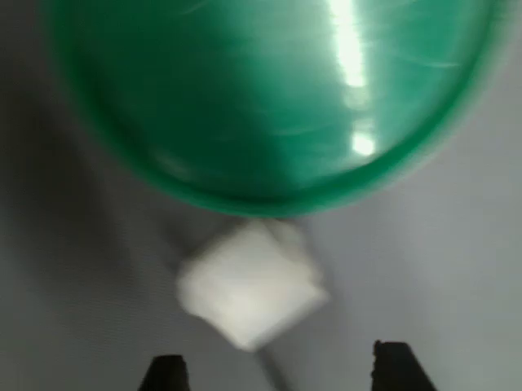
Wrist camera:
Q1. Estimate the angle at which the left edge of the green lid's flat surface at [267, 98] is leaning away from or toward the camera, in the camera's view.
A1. toward by 5 deg

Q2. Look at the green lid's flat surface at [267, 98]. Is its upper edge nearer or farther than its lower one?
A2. nearer

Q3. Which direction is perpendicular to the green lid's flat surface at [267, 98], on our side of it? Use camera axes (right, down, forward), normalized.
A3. x=0.07, y=0.41, z=-0.91

